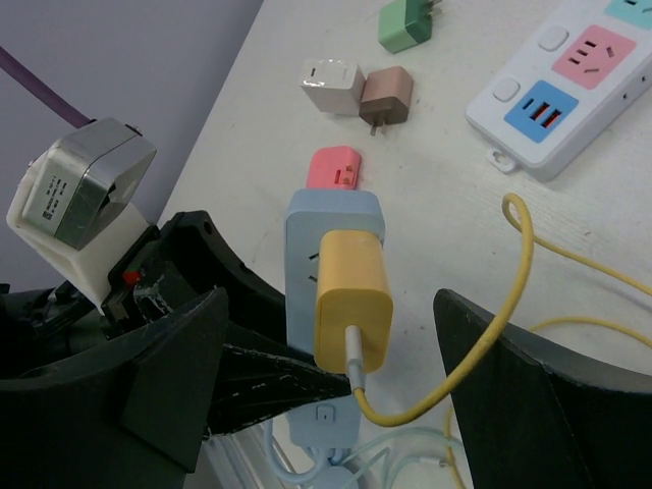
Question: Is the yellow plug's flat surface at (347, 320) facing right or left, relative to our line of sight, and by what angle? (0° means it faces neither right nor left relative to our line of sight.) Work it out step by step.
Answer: Normal (right, down, forward): x=-0.08, y=0.44, z=-0.90
Result: left by 2 degrees

